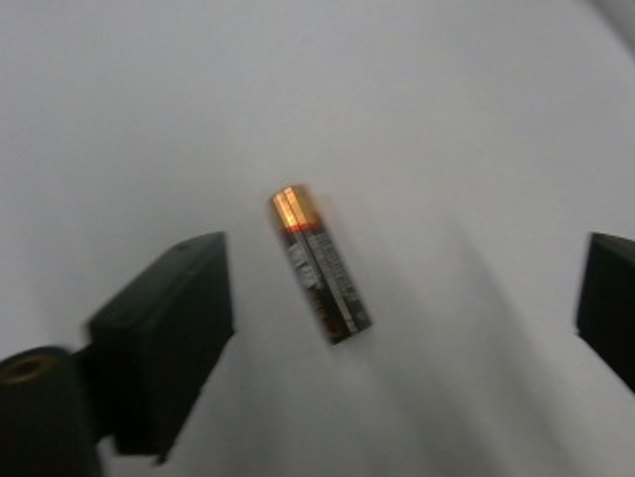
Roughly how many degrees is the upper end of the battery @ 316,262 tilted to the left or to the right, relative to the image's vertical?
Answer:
To the left by 26 degrees.
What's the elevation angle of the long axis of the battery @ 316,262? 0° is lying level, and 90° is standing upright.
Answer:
0 degrees.
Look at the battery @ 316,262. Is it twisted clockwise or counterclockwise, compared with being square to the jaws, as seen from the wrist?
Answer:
Counterclockwise.
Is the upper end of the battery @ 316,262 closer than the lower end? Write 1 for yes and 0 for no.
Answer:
0
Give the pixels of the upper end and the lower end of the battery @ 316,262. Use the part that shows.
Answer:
281,190 and 352,335
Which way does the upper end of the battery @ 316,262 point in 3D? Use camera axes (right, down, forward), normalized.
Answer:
x=-0.42, y=-0.87, z=0.27
